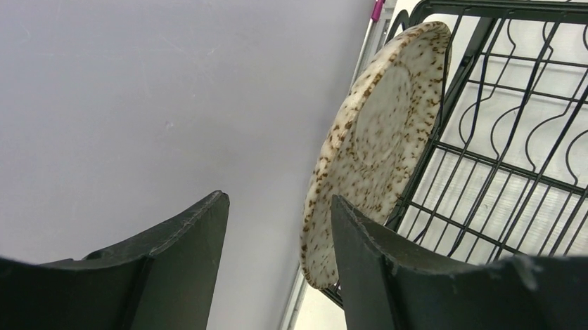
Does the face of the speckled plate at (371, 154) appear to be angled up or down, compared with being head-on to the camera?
down
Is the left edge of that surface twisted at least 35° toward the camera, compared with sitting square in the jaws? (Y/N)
Y
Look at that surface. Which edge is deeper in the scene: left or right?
right
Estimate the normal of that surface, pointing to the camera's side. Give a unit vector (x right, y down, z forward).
(0.70, 0.33, -0.63)
